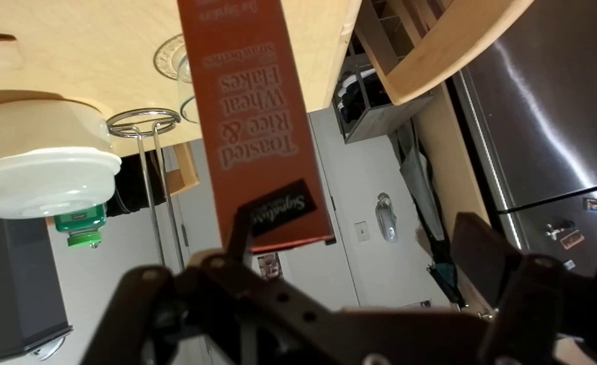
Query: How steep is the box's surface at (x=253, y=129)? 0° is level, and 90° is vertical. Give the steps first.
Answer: Normal (right, down, forward): x=-0.03, y=-0.13, z=-0.99
Up: x=0.25, y=0.96, z=-0.14
Result: 90°
